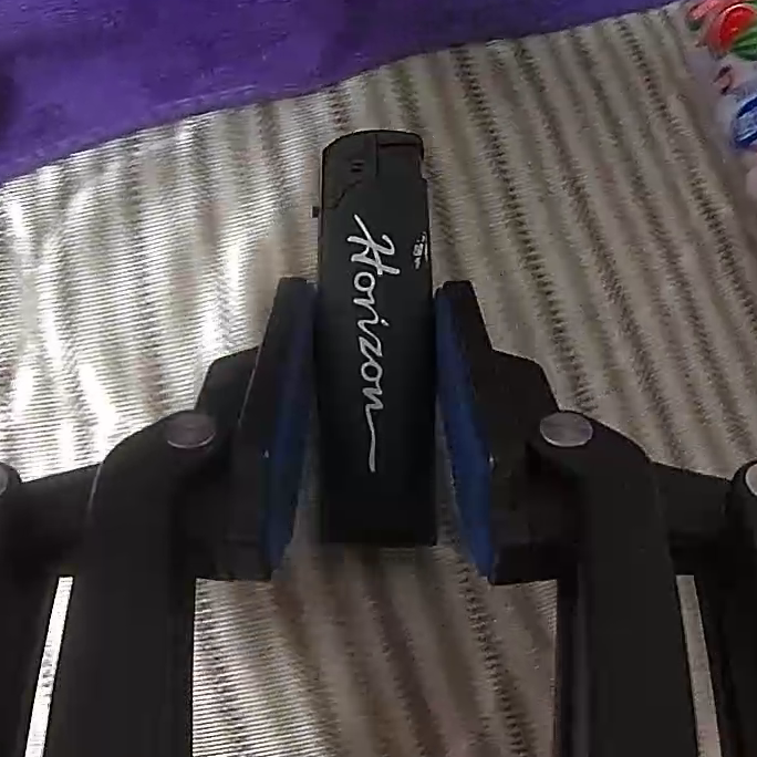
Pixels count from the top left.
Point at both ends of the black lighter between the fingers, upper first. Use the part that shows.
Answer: (380, 131) and (374, 548)
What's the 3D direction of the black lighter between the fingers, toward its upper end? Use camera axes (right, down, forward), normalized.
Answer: [0.01, -0.99, 0.16]
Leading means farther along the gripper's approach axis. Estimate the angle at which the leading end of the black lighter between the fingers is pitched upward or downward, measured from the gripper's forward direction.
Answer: 44° up
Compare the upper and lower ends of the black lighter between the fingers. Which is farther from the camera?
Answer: Upper
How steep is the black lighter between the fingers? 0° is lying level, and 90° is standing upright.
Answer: 0°
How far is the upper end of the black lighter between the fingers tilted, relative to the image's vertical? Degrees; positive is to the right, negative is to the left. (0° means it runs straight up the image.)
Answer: 1
